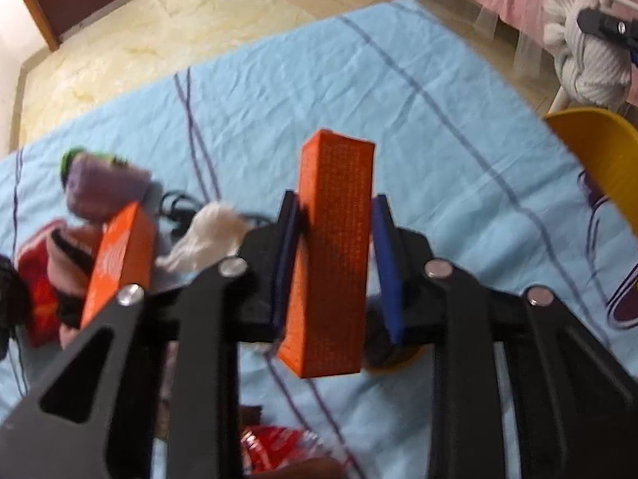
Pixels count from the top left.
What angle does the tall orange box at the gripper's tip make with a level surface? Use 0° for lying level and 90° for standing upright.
21°
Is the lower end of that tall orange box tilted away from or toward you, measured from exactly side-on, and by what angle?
3° away
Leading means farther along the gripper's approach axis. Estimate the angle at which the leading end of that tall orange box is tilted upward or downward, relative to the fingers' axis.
55° up
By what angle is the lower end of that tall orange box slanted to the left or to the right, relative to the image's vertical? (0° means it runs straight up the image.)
3° left
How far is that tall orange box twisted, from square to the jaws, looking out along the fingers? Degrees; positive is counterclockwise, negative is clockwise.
-3
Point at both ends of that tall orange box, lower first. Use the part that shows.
(x=325, y=379) and (x=338, y=130)
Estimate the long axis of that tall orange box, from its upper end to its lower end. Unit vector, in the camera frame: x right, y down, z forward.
x=-0.06, y=1.00, z=0.00
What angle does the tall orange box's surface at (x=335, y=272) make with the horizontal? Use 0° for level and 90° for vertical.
30°
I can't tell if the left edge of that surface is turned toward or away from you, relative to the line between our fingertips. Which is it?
toward
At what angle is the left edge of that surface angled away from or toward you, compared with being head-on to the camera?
17° toward
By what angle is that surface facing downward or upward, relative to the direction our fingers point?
34° up
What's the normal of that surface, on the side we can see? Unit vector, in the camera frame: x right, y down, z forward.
x=0.25, y=0.01, z=-0.97
